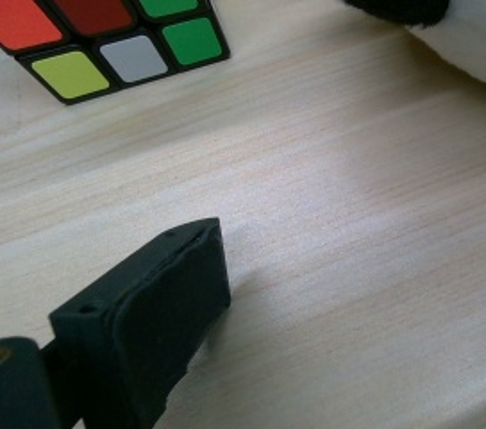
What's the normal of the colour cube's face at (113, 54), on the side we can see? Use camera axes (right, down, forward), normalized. [0.23, 0.82, -0.52]
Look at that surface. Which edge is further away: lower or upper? lower
